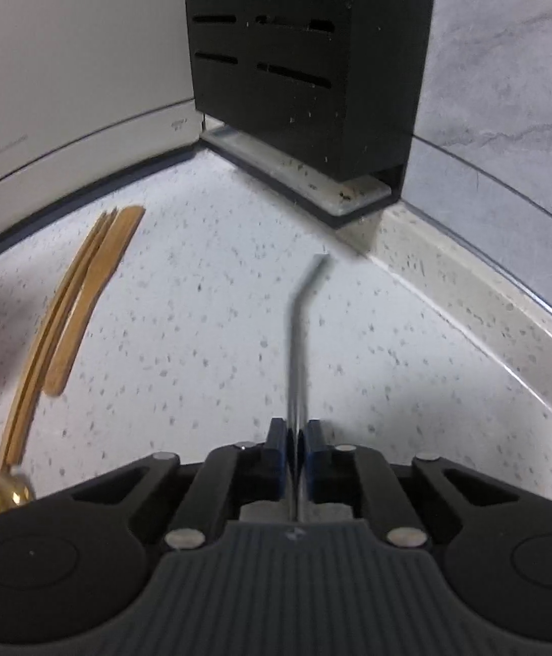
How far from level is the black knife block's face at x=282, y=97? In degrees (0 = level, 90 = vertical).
90°
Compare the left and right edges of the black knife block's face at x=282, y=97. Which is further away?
left
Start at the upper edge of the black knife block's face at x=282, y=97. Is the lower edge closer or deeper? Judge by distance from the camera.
deeper
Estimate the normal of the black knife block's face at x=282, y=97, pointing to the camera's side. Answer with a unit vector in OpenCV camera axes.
(-0.80, 0.48, -0.35)
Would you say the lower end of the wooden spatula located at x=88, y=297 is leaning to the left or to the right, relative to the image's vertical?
left
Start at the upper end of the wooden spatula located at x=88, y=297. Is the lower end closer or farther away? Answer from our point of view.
closer
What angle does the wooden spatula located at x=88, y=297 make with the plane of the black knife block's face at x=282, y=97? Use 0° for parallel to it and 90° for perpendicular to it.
39°
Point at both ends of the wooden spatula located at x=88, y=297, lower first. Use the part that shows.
x=50, y=396 and x=136, y=203
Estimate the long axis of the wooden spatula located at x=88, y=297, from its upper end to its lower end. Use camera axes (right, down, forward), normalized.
(-0.04, 0.78, -0.62)
